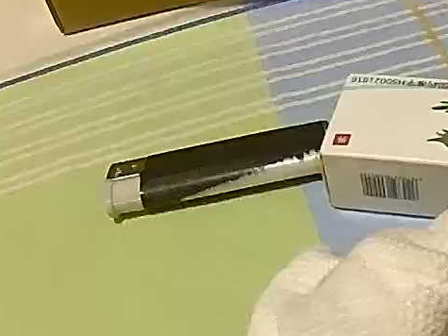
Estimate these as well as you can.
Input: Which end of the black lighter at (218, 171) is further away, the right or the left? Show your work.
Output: Ends: left (105, 197); right (332, 147)
Axis, right to left (right, down, forward): [-0.97, 0.21, 0.14]
Result: left
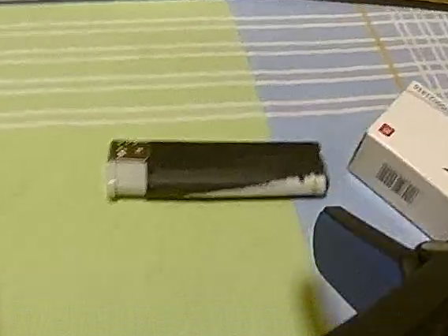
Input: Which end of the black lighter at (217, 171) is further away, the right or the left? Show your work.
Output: Ends: left (106, 170); right (327, 170)
Axis, right to left (right, down, forward): [-0.98, 0.00, -0.20]
Result: right
